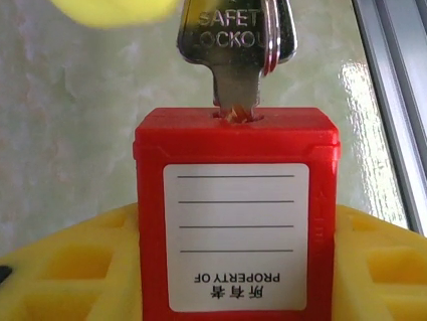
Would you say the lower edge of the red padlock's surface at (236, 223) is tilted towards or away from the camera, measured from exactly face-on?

Away.

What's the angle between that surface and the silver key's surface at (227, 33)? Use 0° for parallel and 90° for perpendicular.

1 deg.

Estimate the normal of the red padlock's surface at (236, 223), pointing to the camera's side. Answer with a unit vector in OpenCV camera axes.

(-0.03, 0.30, -0.95)

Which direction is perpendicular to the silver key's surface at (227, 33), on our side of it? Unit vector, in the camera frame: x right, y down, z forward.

(-0.05, 0.31, -0.95)

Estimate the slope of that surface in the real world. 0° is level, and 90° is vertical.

28 deg.

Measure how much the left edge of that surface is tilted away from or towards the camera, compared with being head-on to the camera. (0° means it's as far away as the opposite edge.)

1 deg away.

